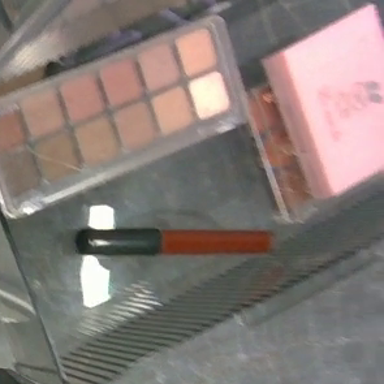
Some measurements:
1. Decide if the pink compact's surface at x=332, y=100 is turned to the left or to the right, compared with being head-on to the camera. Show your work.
Normal (right, down, forward): (0.63, -0.08, -0.77)
Result: Right
